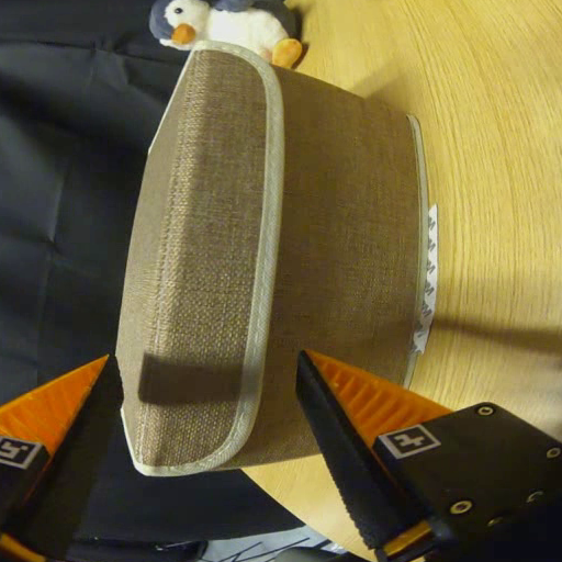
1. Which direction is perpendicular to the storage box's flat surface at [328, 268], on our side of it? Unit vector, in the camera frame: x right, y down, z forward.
(0.55, 0.01, -0.84)
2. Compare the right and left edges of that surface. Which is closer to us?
The left edge
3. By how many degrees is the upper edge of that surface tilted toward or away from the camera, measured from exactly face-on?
Away from the camera by 3°
